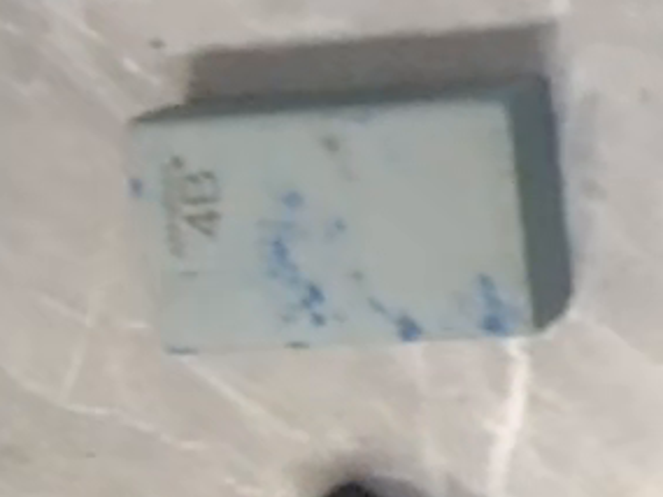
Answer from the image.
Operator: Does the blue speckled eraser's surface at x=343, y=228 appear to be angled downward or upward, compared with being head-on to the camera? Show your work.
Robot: Normal (right, down, forward): (-0.52, 0.28, -0.81)
Result: Down
